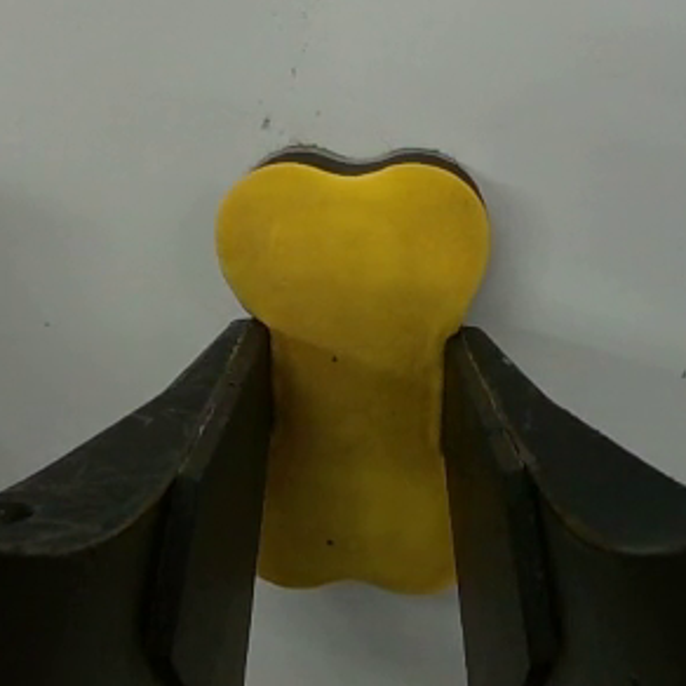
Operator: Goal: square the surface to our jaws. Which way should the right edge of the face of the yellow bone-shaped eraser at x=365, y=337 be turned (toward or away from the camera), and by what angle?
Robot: Turn it 3° away from the camera.
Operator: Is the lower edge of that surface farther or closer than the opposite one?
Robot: Farther.
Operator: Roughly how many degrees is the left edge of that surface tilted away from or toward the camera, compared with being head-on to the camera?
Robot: 2° away.
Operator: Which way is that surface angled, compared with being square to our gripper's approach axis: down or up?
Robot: Up.
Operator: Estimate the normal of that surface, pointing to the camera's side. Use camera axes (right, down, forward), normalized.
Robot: (-0.06, 0.30, -0.95)
